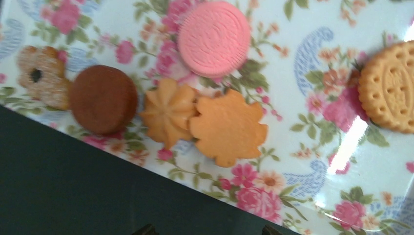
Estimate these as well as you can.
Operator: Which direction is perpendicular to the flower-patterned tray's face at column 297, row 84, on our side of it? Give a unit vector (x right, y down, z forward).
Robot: x=-0.20, y=0.03, z=-0.98
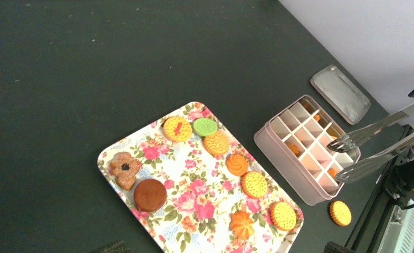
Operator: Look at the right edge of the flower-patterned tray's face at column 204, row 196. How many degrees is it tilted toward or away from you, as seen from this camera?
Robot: 20° away.
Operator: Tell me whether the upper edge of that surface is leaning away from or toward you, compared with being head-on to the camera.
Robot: Away.
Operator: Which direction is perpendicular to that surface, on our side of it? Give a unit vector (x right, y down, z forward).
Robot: x=0.35, y=-0.51, z=-0.78
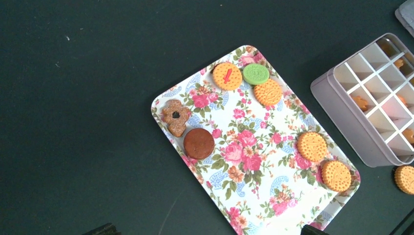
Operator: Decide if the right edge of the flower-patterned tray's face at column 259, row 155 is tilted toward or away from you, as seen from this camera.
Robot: Away.
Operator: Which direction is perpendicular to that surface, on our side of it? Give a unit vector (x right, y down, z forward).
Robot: x=0.18, y=-0.29, z=-0.94
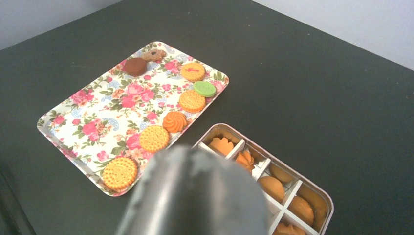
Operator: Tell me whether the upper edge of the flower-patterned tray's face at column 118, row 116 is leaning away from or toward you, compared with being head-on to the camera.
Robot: Away.
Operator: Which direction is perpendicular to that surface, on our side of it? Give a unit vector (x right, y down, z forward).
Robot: x=0.03, y=-0.58, z=-0.82
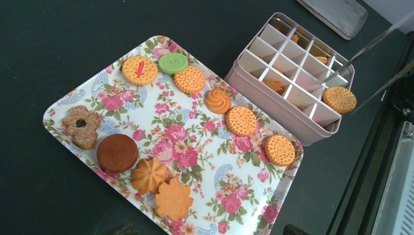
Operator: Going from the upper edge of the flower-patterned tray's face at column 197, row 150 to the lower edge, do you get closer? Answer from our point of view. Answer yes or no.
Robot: Yes.
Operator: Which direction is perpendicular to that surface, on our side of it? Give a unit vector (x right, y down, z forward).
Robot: x=0.29, y=-0.42, z=-0.86
